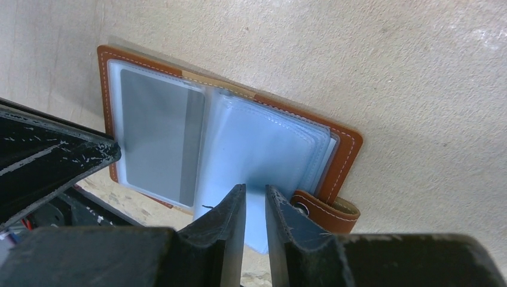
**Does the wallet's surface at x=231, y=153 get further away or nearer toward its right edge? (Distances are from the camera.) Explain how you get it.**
Normal (right, down, forward): (-0.38, 0.35, -0.86)
Result: nearer

